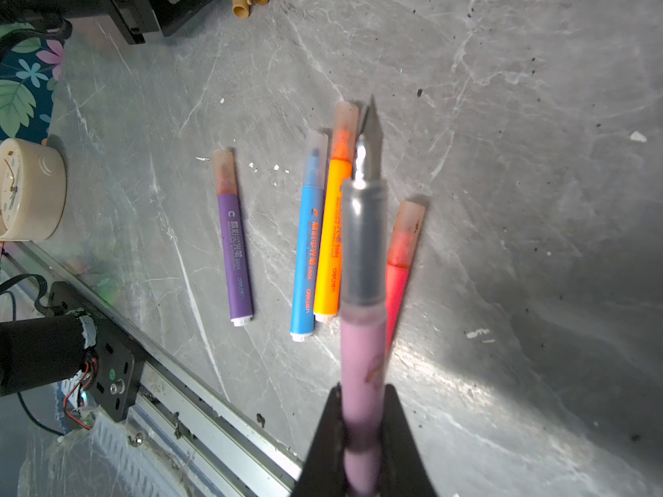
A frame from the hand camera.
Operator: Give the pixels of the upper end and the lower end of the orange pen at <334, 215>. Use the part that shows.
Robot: <346, 101> and <323, 322>
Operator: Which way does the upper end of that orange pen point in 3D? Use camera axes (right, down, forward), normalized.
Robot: x=0.11, y=-0.99, z=-0.01
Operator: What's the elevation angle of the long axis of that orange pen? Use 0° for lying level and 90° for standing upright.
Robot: 1°
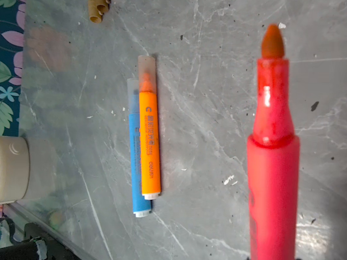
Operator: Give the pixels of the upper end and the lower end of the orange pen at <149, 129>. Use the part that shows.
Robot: <147, 55> and <151, 199>
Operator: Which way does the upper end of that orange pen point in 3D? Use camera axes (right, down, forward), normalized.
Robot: x=-0.03, y=-0.98, z=0.18
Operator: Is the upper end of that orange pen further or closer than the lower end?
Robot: further
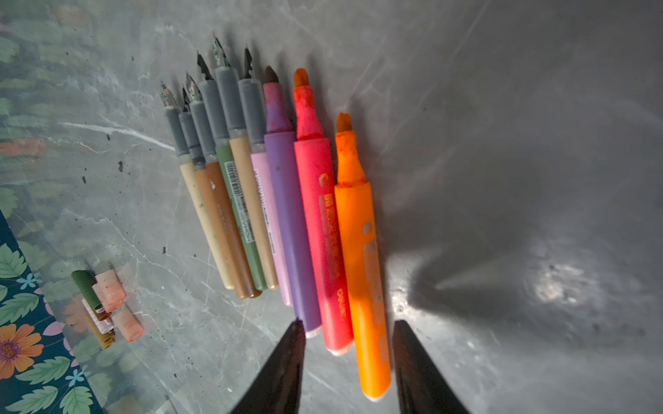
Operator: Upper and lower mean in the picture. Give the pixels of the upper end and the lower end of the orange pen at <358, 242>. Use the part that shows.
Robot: <343, 112> and <379, 400>
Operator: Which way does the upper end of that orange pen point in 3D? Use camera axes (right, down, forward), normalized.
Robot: x=-0.14, y=-0.97, z=-0.19
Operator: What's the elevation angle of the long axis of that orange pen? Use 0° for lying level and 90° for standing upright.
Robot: 2°
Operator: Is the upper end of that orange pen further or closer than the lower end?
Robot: closer
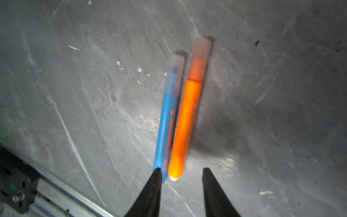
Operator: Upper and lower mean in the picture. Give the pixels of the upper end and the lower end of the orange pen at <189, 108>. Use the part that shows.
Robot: <204, 37> and <173, 180>
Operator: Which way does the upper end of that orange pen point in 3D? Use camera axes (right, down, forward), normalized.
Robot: x=0.21, y=-0.96, z=-0.17
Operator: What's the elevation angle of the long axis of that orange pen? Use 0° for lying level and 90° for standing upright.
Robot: 2°
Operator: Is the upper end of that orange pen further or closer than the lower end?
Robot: closer
